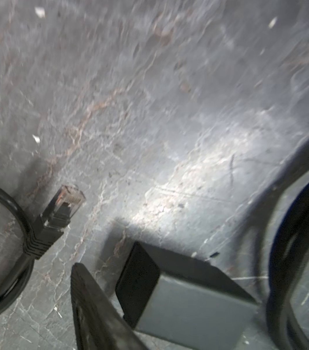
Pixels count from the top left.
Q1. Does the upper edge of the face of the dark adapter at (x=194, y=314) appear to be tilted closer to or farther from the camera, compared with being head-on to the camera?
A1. closer

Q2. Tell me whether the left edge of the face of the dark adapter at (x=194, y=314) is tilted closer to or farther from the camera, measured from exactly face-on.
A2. closer

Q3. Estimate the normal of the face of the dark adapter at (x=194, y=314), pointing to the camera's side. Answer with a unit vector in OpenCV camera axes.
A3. [0.49, 0.21, -0.84]

